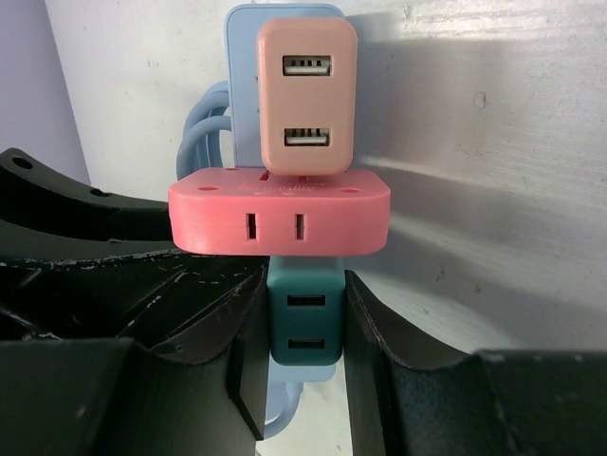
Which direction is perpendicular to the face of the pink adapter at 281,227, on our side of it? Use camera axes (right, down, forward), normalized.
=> x=-0.01, y=0.27, z=-0.96
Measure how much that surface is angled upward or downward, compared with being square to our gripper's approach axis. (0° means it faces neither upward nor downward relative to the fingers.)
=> 33° up
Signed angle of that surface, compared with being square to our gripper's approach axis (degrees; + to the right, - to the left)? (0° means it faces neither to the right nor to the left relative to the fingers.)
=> 1
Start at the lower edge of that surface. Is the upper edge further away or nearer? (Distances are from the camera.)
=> nearer
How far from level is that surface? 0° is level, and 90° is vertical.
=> 49°
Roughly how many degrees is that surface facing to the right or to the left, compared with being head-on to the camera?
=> 4° left
